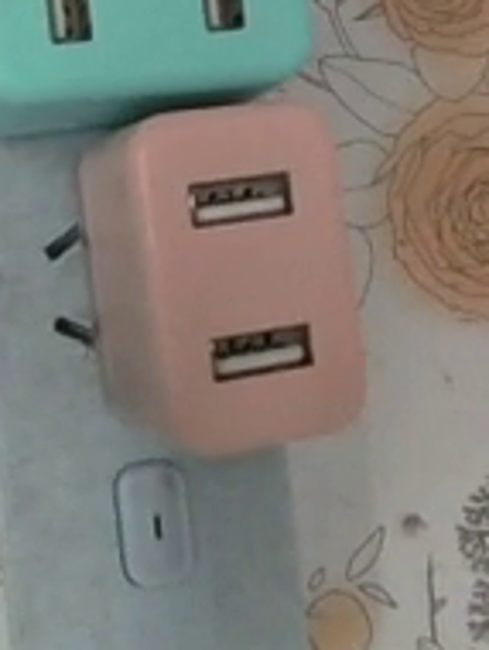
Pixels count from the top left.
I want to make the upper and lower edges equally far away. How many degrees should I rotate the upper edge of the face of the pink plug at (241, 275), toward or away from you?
Turn it 2 degrees away from me.
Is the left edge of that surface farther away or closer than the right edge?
Closer.
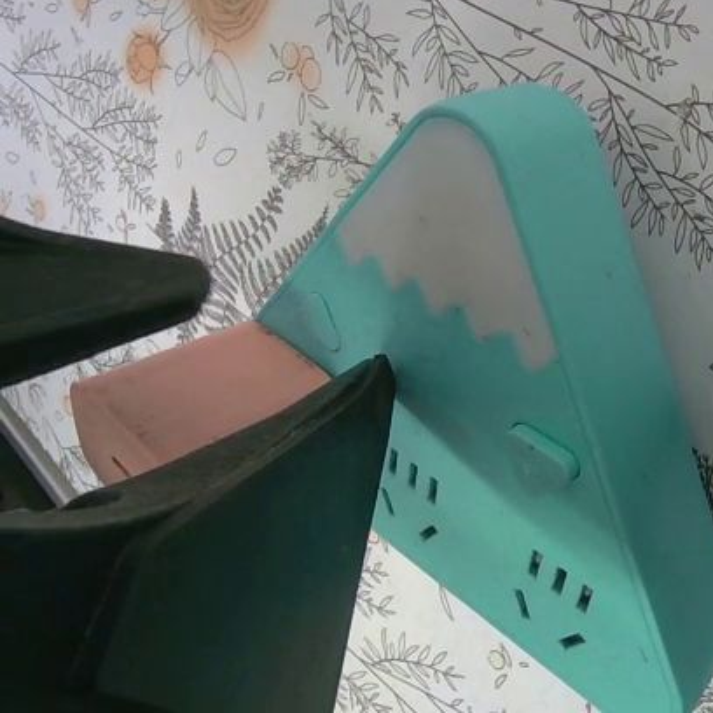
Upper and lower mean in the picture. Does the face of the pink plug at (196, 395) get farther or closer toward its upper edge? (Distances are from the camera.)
Farther.
